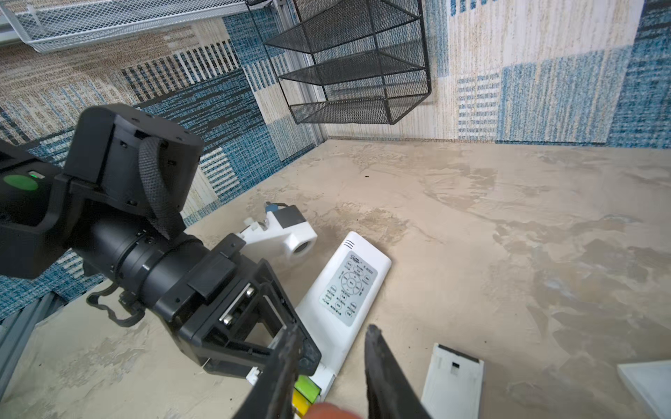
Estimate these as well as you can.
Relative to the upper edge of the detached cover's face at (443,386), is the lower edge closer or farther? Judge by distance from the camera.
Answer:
Closer.
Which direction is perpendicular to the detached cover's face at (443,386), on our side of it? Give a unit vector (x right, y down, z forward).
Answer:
(-0.29, -0.82, -0.49)
